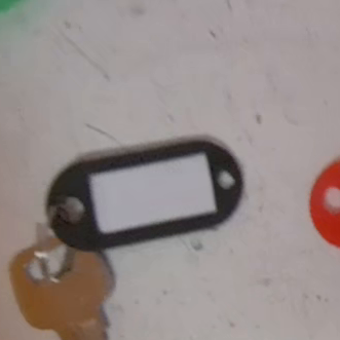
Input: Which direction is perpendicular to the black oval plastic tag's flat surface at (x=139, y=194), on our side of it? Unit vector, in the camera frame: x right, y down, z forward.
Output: [-0.38, -0.10, -0.92]
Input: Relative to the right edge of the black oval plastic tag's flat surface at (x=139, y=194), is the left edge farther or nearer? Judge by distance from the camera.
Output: farther
